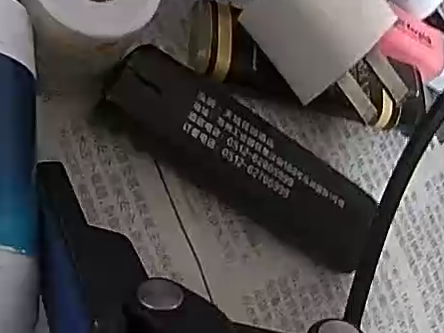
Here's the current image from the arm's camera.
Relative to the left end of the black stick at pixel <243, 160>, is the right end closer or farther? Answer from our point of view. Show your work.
Ends: right <369, 249>; left <113, 72>
Axis, left to right (right, down, forward): x=0.79, y=0.53, z=0.30
Result: farther
